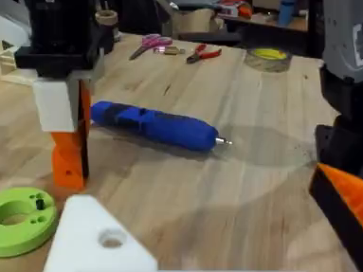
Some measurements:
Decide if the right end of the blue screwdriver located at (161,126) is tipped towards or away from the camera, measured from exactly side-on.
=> Towards the camera
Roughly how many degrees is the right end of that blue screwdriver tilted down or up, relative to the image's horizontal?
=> Down by 15°
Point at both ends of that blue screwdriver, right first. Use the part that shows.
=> (231,144) and (91,107)
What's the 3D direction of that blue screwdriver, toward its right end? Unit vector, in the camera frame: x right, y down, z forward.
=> (0.92, 0.25, -0.30)
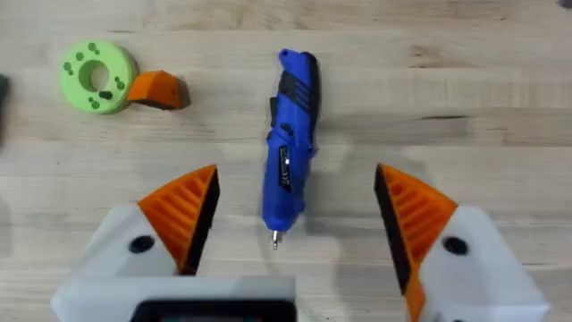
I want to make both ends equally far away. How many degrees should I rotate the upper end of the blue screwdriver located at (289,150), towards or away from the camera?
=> Turn it towards the camera by 2°
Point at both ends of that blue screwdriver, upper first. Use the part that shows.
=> (304,51) and (274,249)
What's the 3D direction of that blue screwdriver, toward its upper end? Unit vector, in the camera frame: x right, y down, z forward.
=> (0.15, -0.99, 0.00)
